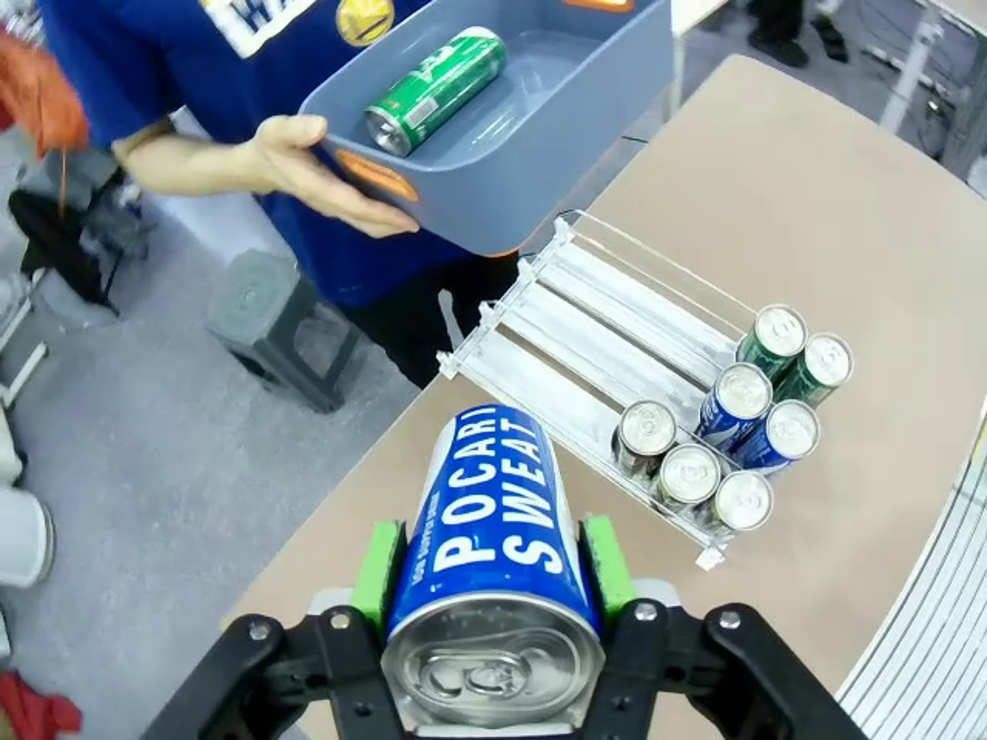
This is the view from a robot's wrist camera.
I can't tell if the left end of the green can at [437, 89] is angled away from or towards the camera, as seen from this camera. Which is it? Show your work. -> Ends: left [377, 144]; right [499, 37]
Axis, right to left (right, down, forward): (-0.63, 0.76, -0.16)
Result: Towards.
